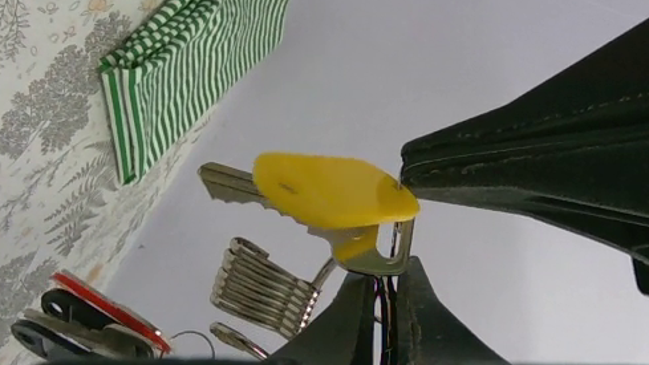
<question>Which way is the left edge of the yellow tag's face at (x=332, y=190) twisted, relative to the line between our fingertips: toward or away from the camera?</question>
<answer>Toward.</answer>
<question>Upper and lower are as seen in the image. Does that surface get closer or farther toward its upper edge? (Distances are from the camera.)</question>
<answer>Farther.</answer>
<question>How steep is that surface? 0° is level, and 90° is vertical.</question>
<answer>89 degrees.</answer>
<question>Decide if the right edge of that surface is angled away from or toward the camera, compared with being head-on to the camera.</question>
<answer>Away.</answer>
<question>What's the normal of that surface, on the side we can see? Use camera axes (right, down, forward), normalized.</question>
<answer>(0.30, -0.57, -0.76)</answer>
